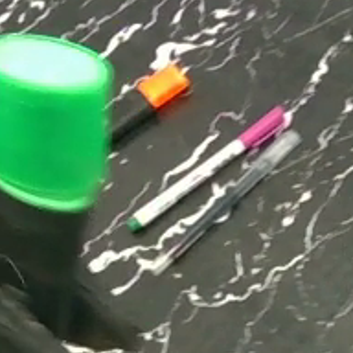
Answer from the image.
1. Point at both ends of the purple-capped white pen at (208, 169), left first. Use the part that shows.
(129, 226) and (287, 113)
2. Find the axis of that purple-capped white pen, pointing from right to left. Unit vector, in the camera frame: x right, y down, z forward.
[-0.81, 0.57, -0.15]
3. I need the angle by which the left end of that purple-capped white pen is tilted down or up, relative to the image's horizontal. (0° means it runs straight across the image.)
36° down
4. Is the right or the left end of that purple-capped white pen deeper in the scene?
Right
